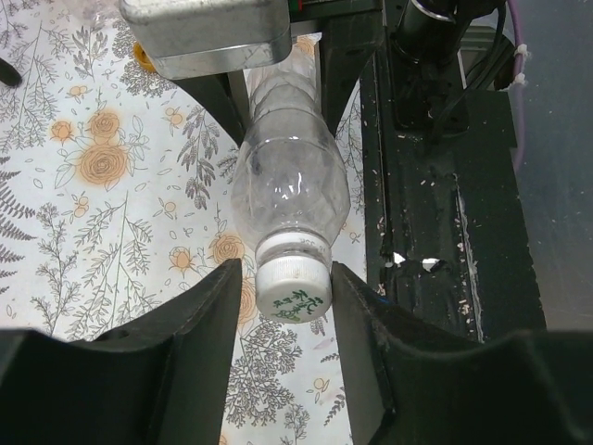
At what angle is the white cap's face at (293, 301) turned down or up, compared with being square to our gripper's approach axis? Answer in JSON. {"direction": "up", "degrees": 13}
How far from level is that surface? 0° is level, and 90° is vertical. 56°
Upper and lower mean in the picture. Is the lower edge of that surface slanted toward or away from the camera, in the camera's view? away
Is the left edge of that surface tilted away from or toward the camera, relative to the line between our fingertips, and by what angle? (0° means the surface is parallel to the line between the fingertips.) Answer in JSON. {"direction": "away", "degrees": 2}
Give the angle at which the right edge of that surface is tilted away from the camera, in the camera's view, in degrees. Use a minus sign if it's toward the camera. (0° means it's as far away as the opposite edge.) -3
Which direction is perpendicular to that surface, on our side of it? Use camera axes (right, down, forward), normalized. (-0.03, 0.59, -0.80)
